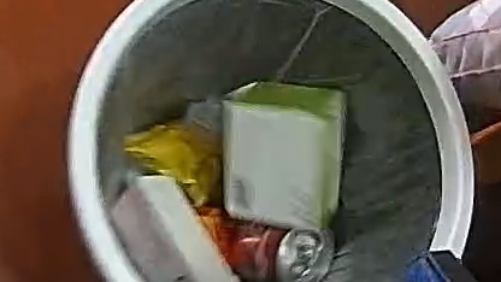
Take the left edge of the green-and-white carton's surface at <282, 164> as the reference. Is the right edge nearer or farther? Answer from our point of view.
nearer
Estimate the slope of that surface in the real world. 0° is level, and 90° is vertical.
44°
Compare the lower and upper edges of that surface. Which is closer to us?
upper
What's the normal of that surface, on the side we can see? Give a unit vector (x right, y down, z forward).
[-0.23, 0.28, -0.93]
